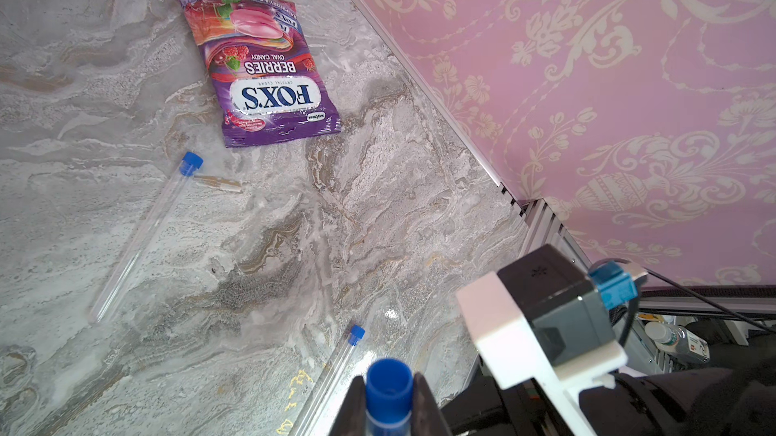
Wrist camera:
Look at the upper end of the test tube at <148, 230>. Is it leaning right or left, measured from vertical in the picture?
right
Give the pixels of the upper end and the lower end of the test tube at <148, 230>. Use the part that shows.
<193, 153> and <93, 322>
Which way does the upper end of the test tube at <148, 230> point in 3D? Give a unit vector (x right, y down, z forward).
(0.31, -0.89, 0.35)
